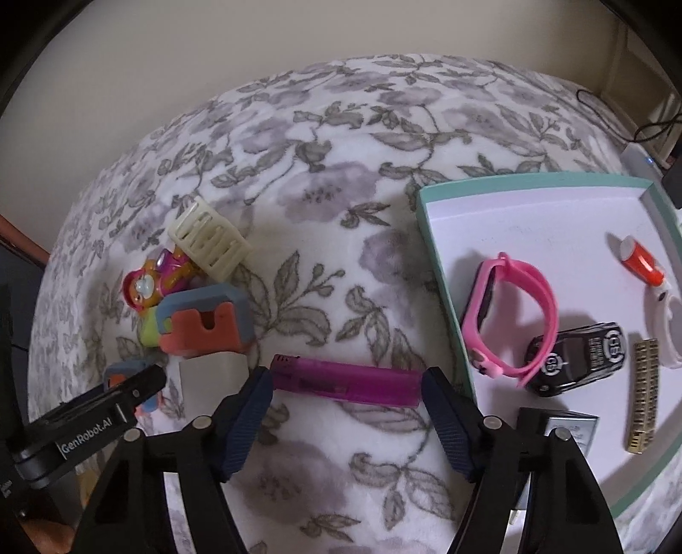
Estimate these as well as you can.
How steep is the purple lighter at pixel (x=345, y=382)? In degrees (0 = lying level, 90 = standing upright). 0 degrees.
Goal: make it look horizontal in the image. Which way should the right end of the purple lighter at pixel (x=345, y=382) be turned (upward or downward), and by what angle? Turn it up by 9 degrees.
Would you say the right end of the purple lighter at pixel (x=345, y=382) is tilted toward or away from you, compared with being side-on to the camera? Toward.
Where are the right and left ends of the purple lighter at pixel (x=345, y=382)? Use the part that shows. (x=421, y=392) and (x=269, y=369)
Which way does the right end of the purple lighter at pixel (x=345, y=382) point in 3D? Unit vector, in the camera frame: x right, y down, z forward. (0.97, 0.07, -0.24)
